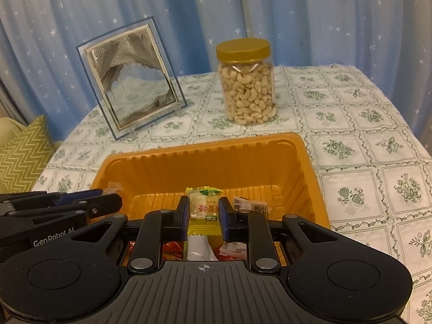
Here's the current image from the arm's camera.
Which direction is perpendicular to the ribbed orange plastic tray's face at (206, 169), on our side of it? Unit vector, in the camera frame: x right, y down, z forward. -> (-0.09, 0.52, -0.85)
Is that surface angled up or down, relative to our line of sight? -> Down.
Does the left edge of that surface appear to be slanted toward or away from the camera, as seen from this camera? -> Away from the camera.
